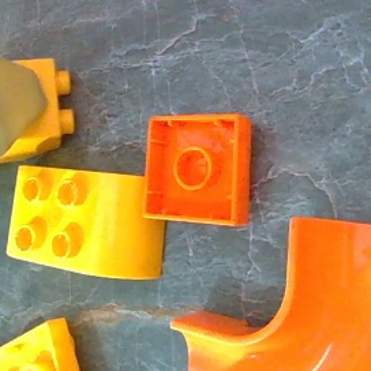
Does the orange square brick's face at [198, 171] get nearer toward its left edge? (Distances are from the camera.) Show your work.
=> Normal (right, down, forward): x=-0.48, y=-0.09, z=-0.88
Result: no
